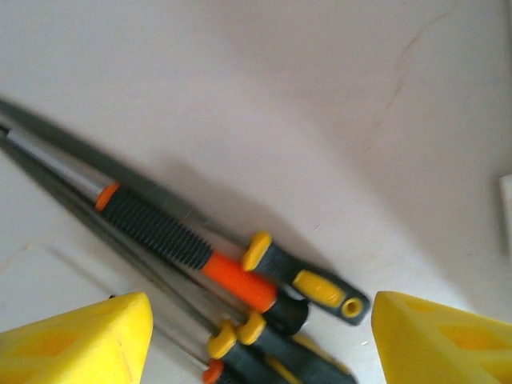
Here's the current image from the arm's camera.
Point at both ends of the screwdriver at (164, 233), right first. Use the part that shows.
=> (303, 324) and (0, 125)
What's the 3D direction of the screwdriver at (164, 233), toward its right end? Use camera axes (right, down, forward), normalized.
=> (0.81, 0.57, 0.12)
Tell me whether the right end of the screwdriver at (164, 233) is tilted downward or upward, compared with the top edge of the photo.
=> Downward
